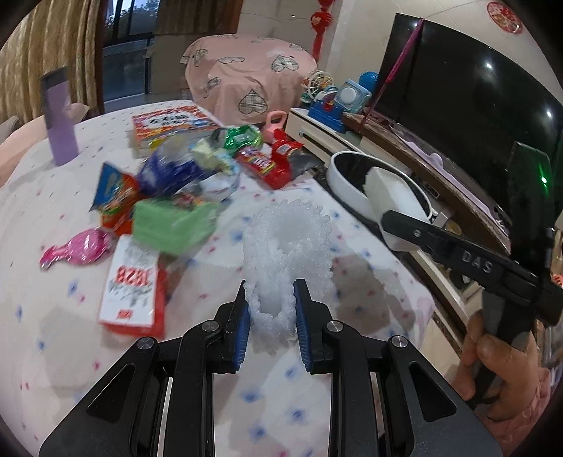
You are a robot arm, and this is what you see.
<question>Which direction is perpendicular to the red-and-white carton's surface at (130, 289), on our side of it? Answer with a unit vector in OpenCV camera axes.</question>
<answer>(0.23, -0.69, -0.69)</answer>
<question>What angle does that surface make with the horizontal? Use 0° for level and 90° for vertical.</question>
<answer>1 degree</answer>
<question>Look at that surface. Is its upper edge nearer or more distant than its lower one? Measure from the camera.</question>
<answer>more distant</answer>
